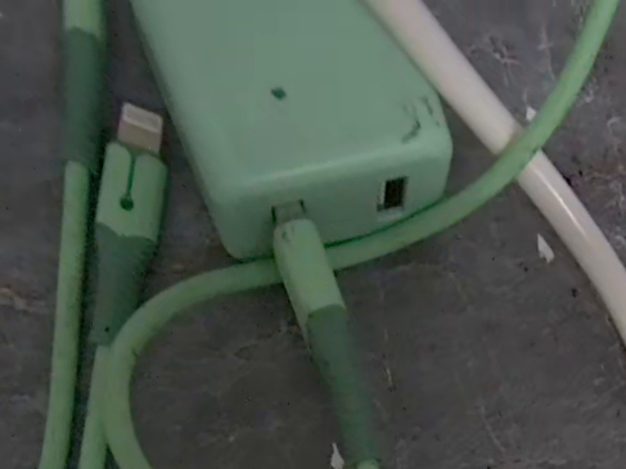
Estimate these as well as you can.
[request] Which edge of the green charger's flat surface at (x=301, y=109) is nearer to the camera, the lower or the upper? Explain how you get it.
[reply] Normal (right, down, forward): (0.02, -0.36, -0.93)
Result: The lower edge
